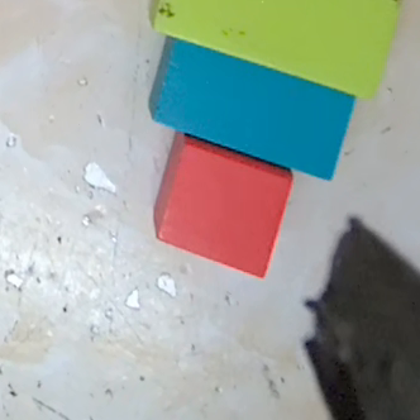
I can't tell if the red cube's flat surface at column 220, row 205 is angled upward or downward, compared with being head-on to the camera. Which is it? Downward.
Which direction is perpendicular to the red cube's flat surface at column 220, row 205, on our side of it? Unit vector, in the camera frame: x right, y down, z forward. [0.09, 0.42, -0.90]
